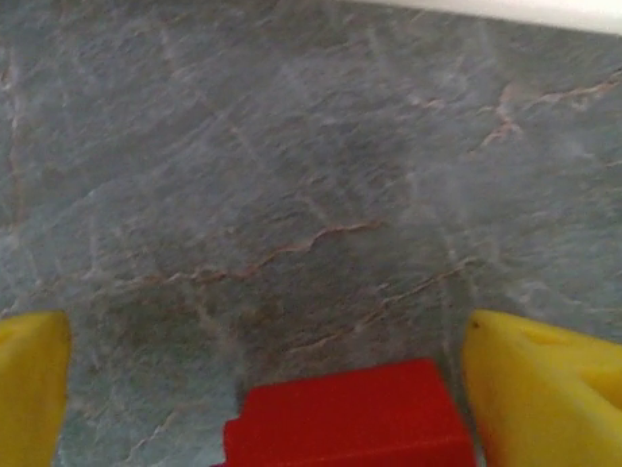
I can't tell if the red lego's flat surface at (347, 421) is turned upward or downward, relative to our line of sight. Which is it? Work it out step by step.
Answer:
Normal (right, down, forward): [-0.21, -0.95, -0.22]
Result: Upward
